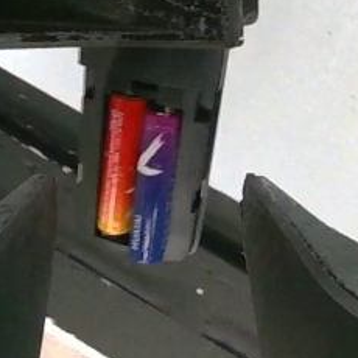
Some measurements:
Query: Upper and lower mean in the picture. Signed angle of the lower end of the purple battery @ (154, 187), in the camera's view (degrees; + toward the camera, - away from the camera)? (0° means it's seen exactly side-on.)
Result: -27
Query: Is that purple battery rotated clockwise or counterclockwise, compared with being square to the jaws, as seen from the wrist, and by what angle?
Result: clockwise by 8°
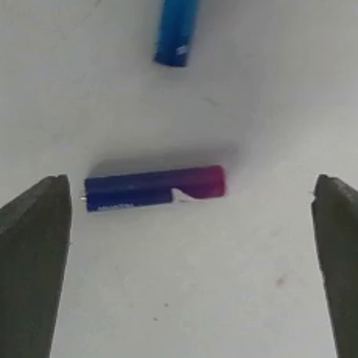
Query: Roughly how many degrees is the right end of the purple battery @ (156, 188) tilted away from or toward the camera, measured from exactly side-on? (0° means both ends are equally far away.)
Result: away by 10°
